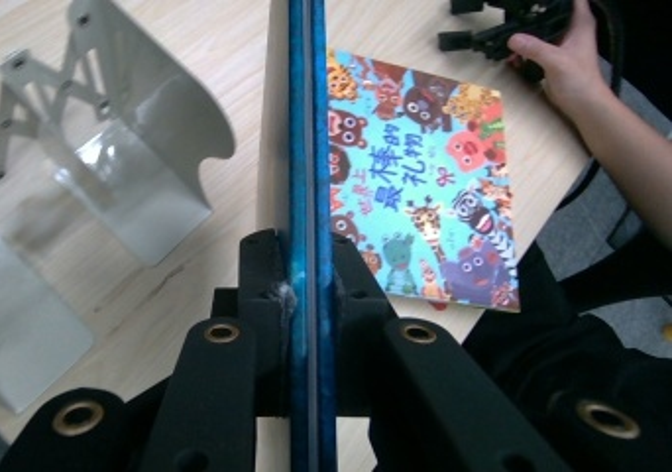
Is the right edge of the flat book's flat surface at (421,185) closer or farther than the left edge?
farther
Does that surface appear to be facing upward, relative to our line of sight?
yes
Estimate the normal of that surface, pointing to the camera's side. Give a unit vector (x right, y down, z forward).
(0.37, -0.28, -0.88)
